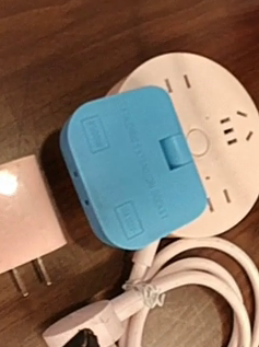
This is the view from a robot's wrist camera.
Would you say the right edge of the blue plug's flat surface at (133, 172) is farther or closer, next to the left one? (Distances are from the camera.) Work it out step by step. Normal (right, down, forward): (0.40, -0.13, -0.91)
Result: farther
